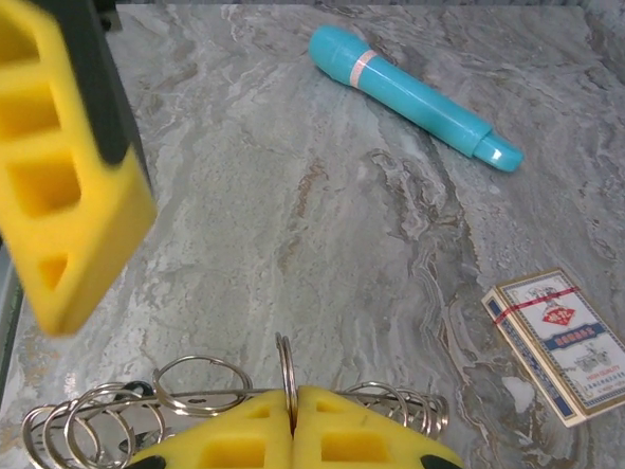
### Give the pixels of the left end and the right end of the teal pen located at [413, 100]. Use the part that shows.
[311, 38] and [518, 165]

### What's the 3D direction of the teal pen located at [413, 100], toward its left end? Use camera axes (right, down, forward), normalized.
[-0.74, -0.60, 0.31]

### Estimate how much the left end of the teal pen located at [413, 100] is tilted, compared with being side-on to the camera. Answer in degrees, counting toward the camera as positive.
-19

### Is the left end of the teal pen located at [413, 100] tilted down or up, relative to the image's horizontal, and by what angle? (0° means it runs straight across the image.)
Up by 32°

